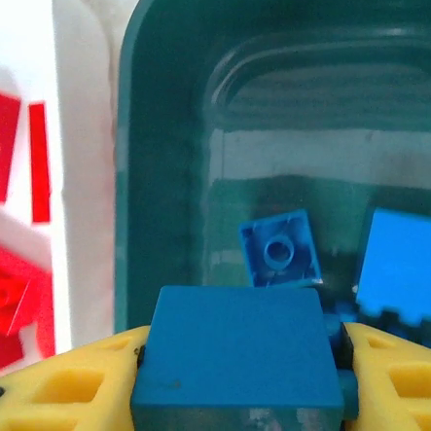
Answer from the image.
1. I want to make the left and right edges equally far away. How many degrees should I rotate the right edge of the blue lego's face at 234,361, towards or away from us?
Turn it away from us by 2 degrees.
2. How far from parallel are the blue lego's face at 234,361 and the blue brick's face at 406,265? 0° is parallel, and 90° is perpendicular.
60 degrees.
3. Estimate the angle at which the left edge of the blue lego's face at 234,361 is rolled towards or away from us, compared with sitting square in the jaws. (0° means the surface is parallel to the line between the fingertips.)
0 degrees.
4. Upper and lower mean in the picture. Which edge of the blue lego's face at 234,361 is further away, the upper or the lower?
The upper edge.
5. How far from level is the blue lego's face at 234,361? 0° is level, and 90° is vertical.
61 degrees.
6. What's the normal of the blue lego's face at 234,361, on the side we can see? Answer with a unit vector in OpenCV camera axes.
x=-0.04, y=-0.86, z=-0.51
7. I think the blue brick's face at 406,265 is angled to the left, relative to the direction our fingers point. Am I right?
Yep.
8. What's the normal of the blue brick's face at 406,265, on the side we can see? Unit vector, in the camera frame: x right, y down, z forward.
x=-0.27, y=0.01, z=-0.96
